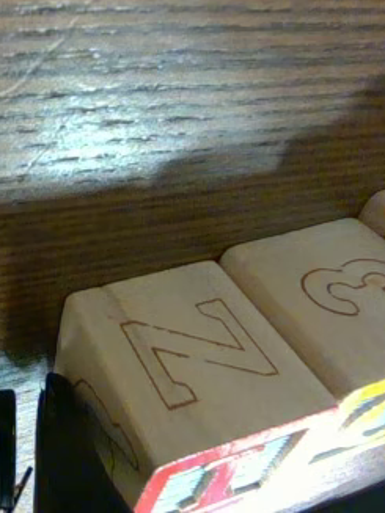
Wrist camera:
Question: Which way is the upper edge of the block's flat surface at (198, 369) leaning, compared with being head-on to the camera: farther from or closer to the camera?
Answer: Farther from the camera.

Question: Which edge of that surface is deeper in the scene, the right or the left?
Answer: The right edge.

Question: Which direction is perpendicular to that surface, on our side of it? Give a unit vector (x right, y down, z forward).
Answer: (0.19, -0.70, -0.69)

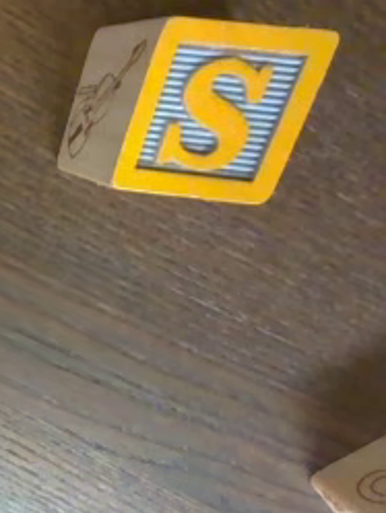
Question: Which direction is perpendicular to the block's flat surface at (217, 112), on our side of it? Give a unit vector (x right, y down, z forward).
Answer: (0.45, 0.28, -0.85)

